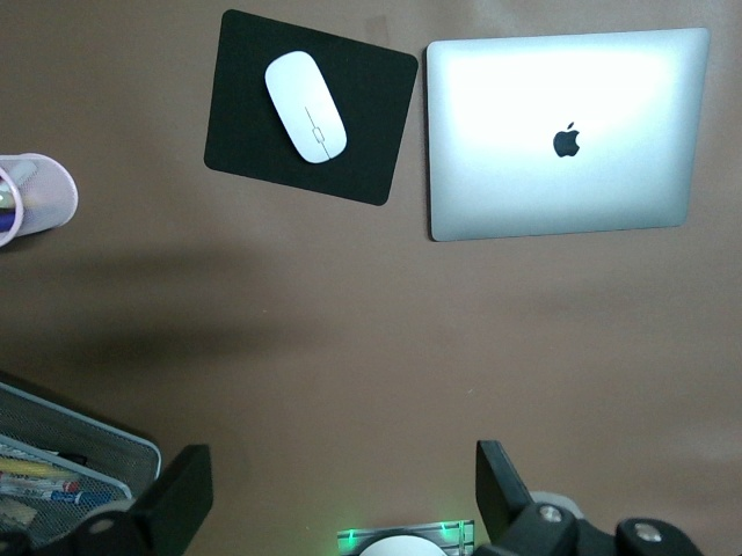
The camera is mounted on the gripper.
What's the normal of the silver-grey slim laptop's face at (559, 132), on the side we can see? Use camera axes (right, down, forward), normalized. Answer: (0.04, 0.26, -0.96)
